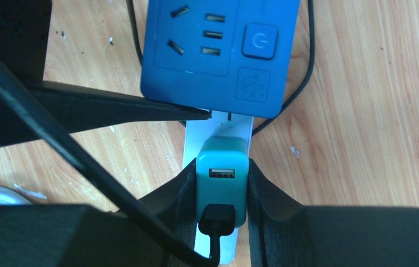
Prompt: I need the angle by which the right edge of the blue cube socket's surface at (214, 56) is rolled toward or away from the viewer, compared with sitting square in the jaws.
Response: 0 deg

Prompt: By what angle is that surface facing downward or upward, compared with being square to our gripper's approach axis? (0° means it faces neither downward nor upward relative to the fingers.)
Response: upward by 40 deg

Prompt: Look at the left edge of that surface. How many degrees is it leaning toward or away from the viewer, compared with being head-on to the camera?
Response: away from the viewer by 5 deg

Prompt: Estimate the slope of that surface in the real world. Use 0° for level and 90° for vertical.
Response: 6 deg

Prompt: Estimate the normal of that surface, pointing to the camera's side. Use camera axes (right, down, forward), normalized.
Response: [-0.11, 0.17, -0.98]

